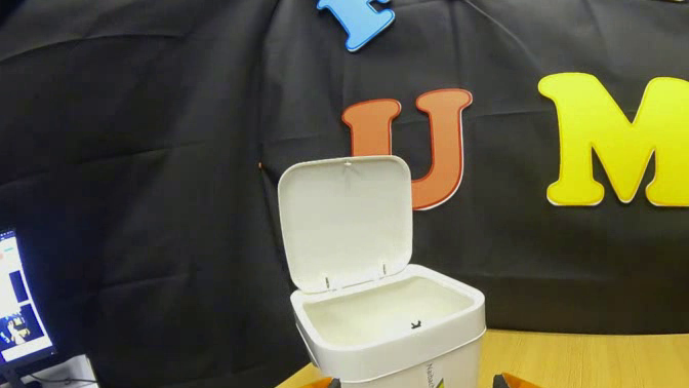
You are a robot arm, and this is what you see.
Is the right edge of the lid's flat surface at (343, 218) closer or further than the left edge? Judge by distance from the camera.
Further

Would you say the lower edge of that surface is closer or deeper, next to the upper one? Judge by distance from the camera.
Deeper

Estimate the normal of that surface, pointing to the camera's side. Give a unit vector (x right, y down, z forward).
[0.35, 0.12, -0.93]

